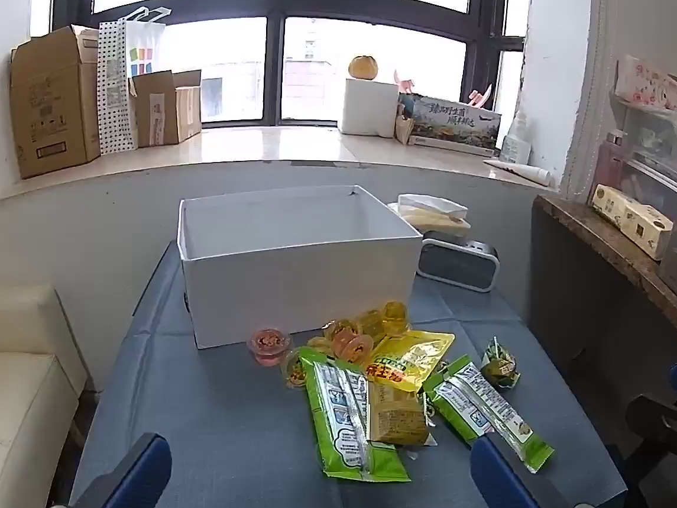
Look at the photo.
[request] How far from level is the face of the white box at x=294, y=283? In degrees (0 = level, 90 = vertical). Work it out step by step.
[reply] Normal (right, down, forward): (0.36, 0.45, -0.82)
Up: (0.09, -0.88, -0.46)
Result: 89 degrees
